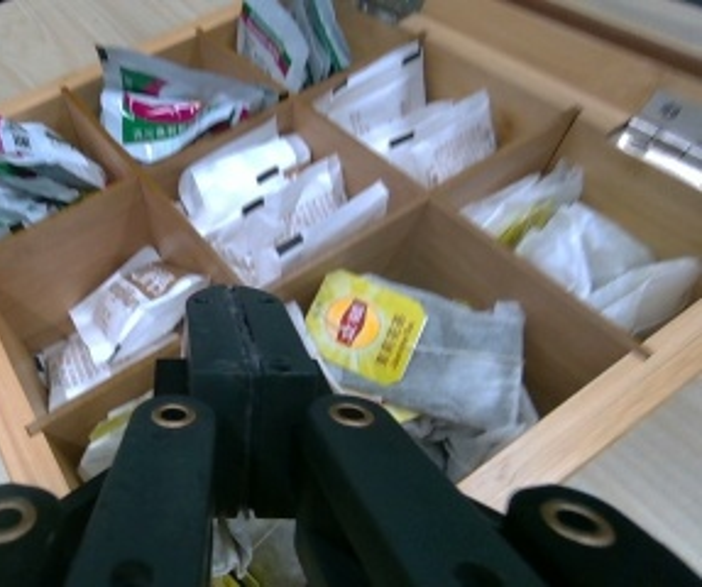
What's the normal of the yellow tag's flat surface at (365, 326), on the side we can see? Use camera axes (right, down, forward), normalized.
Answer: x=0.18, y=-0.29, z=-0.94
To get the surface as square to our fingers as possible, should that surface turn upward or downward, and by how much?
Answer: turn it 34° down
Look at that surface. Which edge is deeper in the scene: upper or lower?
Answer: upper
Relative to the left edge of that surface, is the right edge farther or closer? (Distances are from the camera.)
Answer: farther
